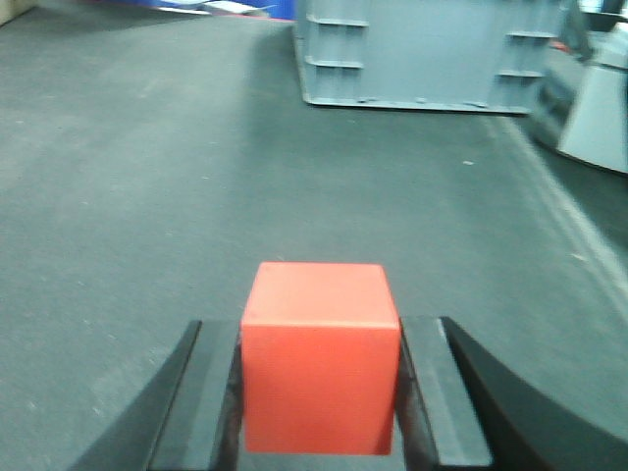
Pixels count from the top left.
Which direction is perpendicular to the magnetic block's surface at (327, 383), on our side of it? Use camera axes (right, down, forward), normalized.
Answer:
x=-0.01, y=0.36, z=-0.93
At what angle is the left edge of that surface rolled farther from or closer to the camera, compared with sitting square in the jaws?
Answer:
Farther by 1°.
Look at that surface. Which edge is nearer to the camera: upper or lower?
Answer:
Upper.
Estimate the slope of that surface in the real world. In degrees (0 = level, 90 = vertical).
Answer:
74°.
